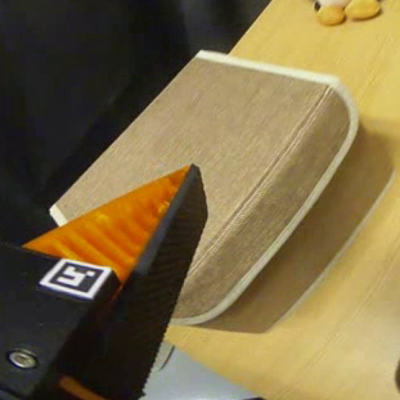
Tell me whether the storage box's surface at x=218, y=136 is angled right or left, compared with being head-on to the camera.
left
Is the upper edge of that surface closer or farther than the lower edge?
farther
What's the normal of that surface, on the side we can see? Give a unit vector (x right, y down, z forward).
(-0.60, -0.40, -0.69)
